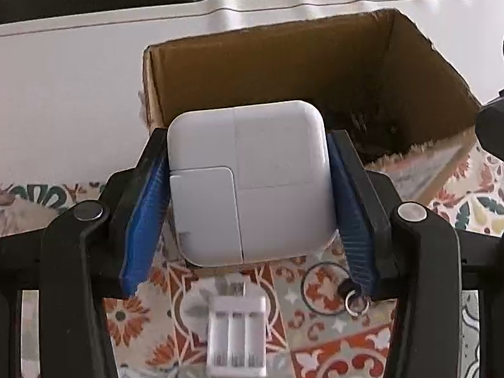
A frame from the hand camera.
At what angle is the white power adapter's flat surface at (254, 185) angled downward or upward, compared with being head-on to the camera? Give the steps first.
Normal (right, down, forward): (0.06, 0.07, -1.00)
Result: 4 deg down
